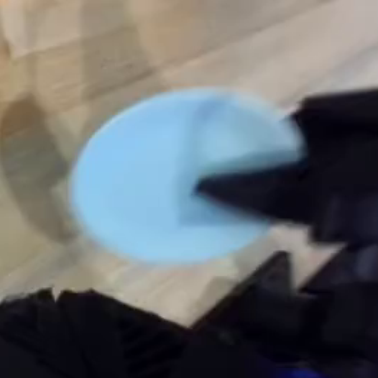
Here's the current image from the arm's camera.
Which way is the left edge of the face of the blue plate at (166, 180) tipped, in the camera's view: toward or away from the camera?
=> Toward the camera
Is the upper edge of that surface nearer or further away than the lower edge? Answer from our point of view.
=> Nearer
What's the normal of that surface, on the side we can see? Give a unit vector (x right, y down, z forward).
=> x=0.16, y=0.52, z=-0.84
